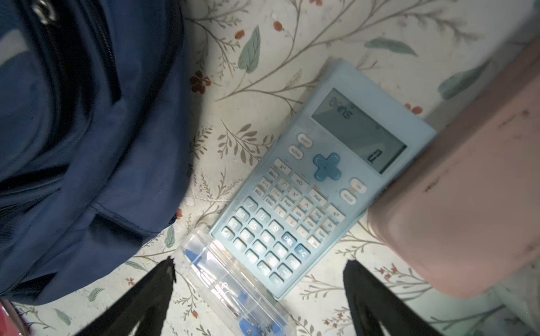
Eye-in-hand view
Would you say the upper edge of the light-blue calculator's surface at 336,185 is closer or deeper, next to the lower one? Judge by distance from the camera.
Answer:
closer
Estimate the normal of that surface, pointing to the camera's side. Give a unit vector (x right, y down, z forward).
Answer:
[-0.17, 0.14, -0.98]
